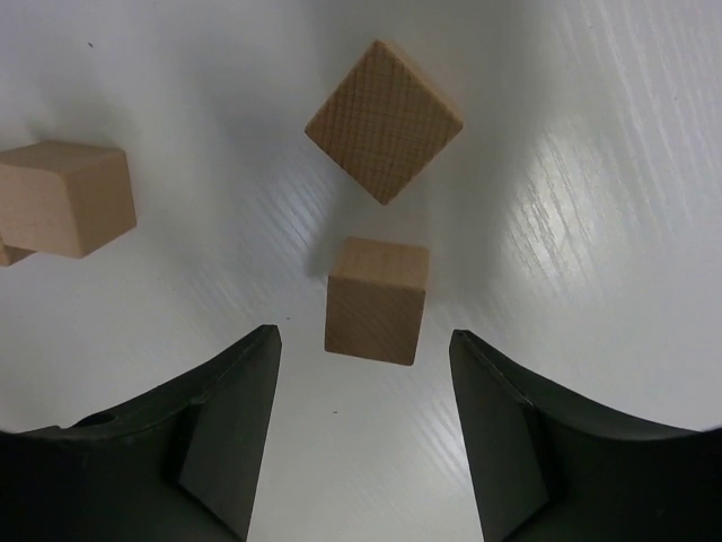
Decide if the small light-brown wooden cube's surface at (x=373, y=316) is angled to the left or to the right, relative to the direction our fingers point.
Left
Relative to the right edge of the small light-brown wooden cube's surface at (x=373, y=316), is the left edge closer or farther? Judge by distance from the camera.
Farther
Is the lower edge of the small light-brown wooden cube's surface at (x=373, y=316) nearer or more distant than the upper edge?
More distant
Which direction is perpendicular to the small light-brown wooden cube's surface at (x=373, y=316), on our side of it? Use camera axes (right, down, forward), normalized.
[-0.16, 0.41, -0.90]
